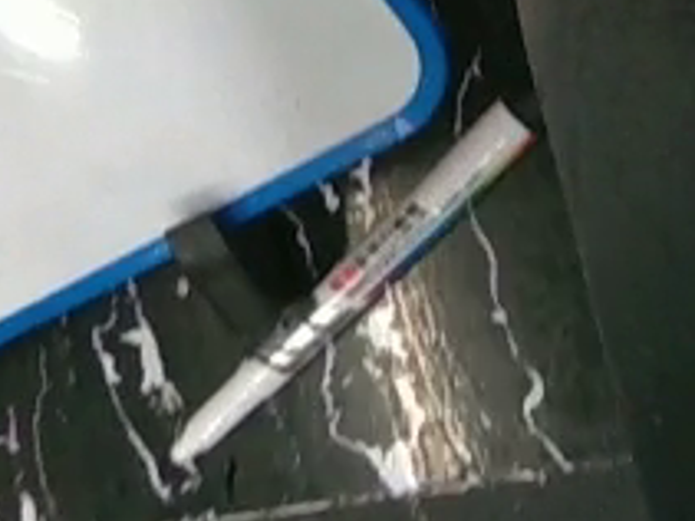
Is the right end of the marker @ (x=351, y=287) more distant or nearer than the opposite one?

Nearer

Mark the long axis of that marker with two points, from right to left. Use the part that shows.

(x=519, y=121) and (x=174, y=461)

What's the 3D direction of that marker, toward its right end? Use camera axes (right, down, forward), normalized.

(0.67, -0.63, -0.40)

